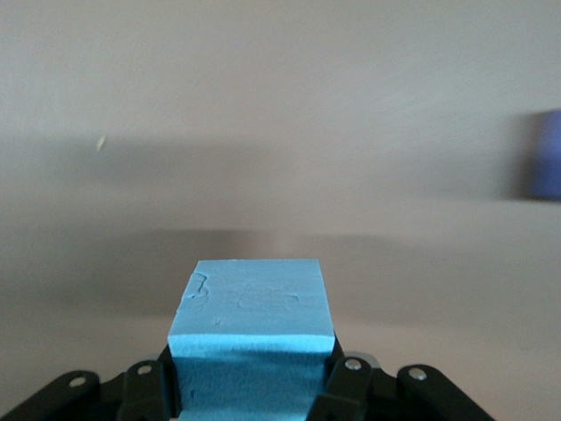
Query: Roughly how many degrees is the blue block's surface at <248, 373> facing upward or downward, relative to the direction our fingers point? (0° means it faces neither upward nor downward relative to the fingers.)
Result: down by 10°
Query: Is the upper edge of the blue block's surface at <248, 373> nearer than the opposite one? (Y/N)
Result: Y
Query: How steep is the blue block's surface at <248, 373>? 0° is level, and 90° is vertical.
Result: 5°
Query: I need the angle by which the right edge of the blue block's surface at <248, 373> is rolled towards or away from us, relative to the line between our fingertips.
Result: away by 2°
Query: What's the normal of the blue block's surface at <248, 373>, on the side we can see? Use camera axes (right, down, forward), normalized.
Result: x=0.05, y=0.29, z=-0.95
